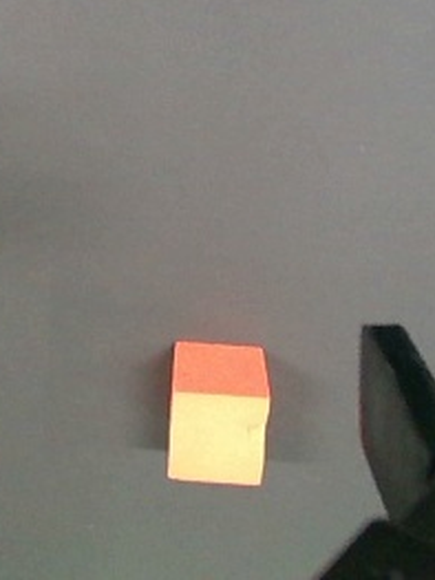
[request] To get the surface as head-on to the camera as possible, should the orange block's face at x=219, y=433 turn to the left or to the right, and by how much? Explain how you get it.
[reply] Normal (right, down, forward): x=0.03, y=0.43, z=-0.90
Result: turn it left by 2°
